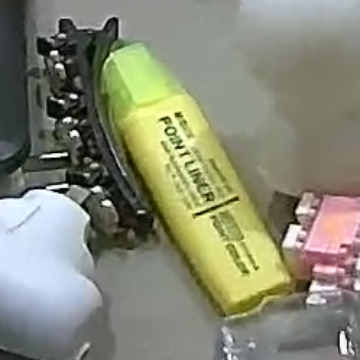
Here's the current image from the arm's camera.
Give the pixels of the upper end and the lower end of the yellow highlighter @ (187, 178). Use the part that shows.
(112, 45) and (264, 309)

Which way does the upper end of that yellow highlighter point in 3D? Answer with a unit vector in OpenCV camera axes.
x=-0.41, y=-0.73, z=0.54

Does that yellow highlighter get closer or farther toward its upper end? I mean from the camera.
Farther

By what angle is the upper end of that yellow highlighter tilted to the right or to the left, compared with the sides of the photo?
30° to the left

